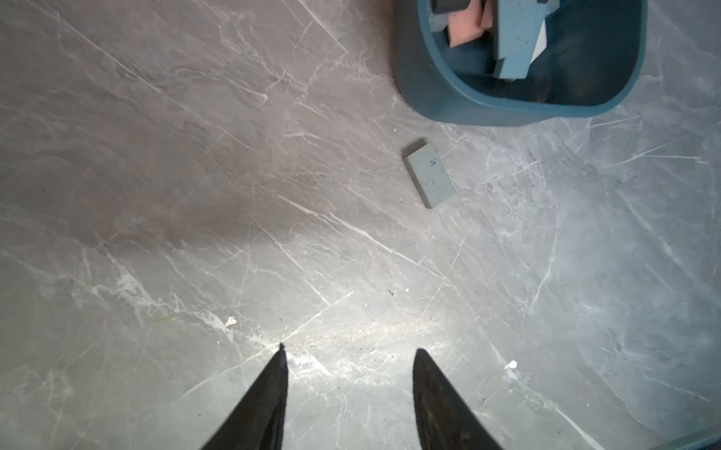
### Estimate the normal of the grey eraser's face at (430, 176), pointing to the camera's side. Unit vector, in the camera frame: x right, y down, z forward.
(0.20, 0.08, -0.98)

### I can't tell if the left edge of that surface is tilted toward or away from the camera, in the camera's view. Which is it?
Toward

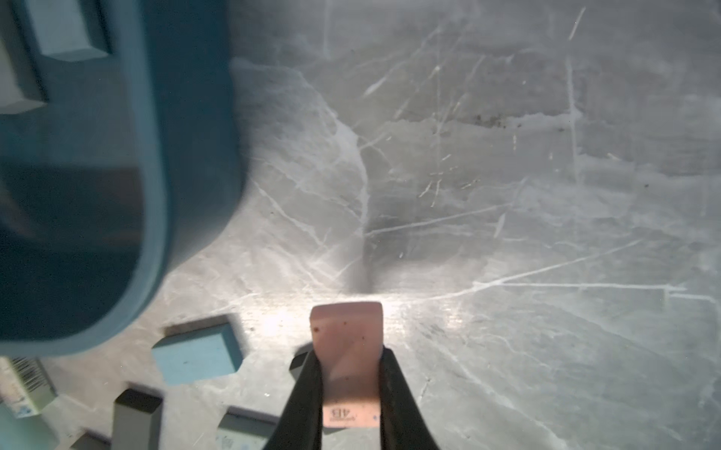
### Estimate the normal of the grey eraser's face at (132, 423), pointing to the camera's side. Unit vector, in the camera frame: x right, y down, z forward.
(-0.04, 0.23, -0.97)

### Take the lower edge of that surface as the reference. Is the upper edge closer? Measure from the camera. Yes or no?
Yes

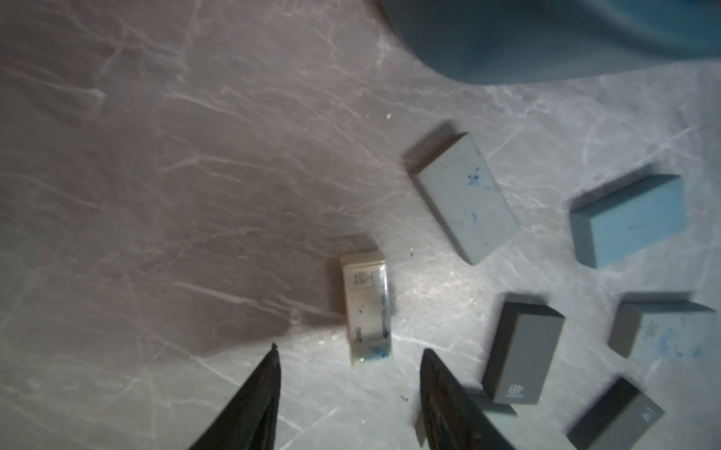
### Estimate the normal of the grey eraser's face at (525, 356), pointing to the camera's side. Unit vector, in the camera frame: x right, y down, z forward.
(0.13, 0.22, -0.97)

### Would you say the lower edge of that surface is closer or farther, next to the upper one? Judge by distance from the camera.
Farther

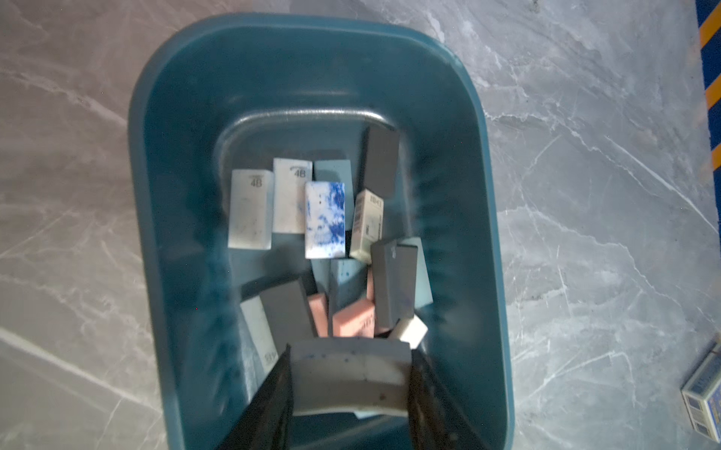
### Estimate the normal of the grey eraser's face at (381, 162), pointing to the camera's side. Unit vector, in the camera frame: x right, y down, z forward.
(0.29, -0.02, -0.96)

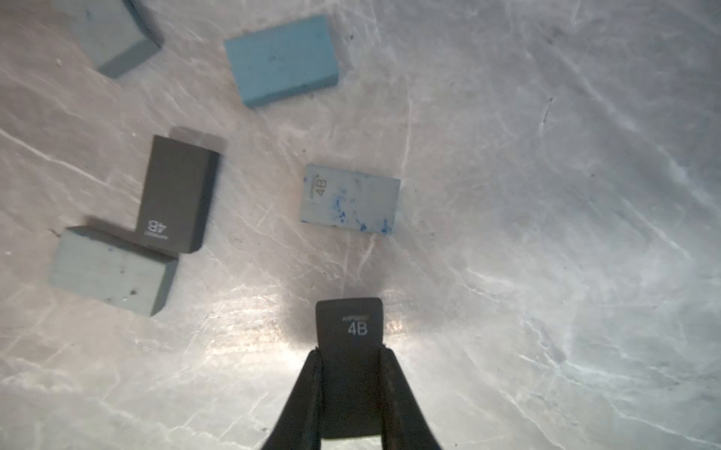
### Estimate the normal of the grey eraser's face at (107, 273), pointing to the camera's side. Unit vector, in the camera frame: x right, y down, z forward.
(0.08, 0.09, -0.99)

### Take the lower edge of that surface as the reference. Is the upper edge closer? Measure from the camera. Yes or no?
Yes

